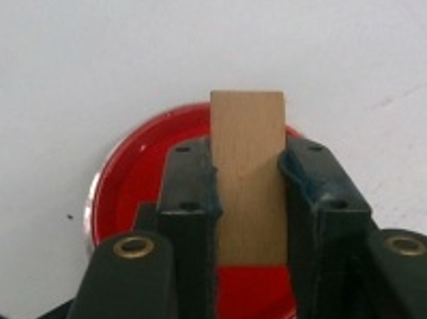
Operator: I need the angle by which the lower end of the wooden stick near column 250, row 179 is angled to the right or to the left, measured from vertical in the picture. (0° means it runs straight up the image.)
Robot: Right by 6 deg
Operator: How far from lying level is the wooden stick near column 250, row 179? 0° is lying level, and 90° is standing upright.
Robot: 19 deg
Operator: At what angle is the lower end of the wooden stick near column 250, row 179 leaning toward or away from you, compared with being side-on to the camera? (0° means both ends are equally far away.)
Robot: Toward by 1 deg
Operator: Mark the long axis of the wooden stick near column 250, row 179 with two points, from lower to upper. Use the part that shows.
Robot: column 260, row 268 and column 240, row 88
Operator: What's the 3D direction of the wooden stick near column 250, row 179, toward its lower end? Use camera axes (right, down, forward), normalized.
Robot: x=0.11, y=0.99, z=-0.07
